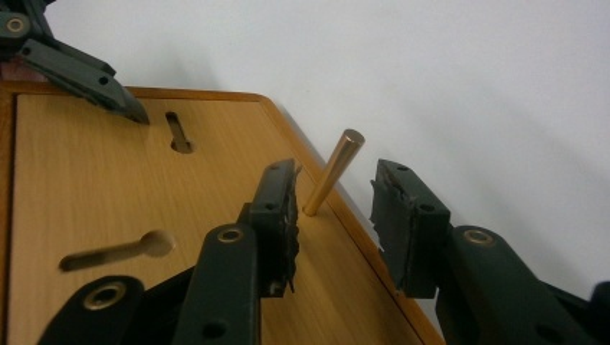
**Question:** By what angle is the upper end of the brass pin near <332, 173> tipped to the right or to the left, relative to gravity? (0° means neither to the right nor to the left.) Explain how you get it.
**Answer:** Ends: upper <356, 131>; lower <307, 215>
Axis, lower to upper (right, down, forward): x=0.31, y=-0.64, z=-0.70
Up: x=-0.25, y=-0.46, z=-0.85
Result: 35° right.

